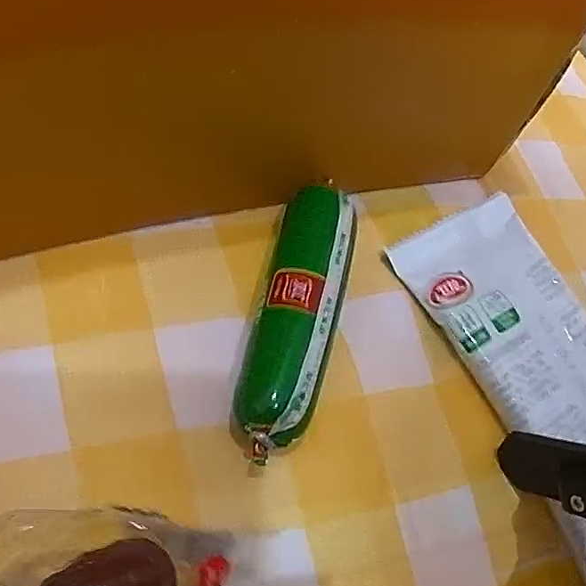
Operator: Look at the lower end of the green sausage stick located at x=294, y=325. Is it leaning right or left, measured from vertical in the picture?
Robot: left
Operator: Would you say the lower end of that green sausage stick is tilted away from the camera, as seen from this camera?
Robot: no
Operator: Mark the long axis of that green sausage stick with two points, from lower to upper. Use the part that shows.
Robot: x=253, y=463 and x=330, y=188
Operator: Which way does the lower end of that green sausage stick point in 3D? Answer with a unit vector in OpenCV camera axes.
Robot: [-0.24, 0.83, -0.50]
